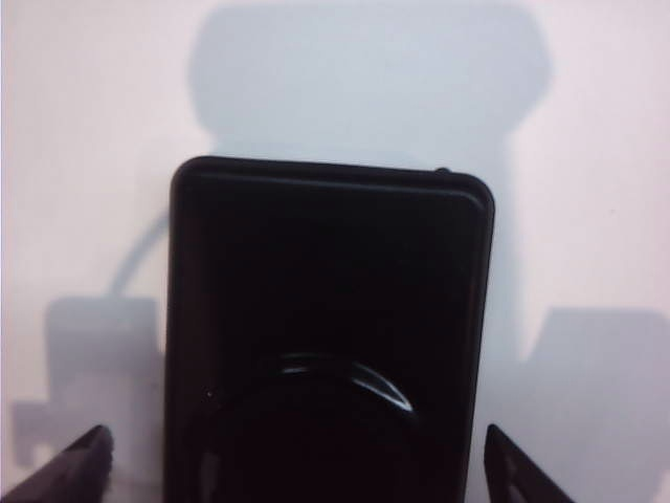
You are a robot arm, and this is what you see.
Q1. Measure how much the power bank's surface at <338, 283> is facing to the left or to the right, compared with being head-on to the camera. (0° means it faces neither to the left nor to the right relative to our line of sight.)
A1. 3° left

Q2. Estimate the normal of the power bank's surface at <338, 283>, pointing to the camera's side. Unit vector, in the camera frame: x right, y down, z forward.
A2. [-0.07, 0.06, -1.00]

